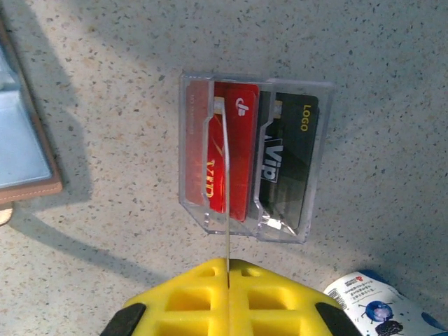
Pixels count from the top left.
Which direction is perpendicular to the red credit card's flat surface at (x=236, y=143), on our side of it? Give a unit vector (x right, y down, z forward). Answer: x=-0.47, y=0.28, z=-0.84
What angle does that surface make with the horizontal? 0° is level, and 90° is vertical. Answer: 36°
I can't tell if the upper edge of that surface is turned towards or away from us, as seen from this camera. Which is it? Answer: towards
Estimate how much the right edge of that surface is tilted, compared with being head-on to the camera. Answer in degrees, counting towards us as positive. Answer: 26
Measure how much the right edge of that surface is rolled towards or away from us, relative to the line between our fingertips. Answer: towards by 27°
